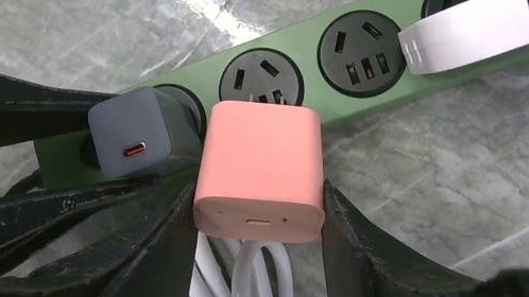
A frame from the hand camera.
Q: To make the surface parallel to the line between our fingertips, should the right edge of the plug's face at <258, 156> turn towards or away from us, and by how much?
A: Turn it 2° towards us
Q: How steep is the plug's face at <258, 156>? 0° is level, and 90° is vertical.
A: 36°
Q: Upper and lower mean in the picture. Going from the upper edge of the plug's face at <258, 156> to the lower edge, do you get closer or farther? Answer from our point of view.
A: Closer
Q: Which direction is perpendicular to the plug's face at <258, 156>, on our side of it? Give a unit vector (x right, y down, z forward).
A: [0.02, -0.59, -0.81]
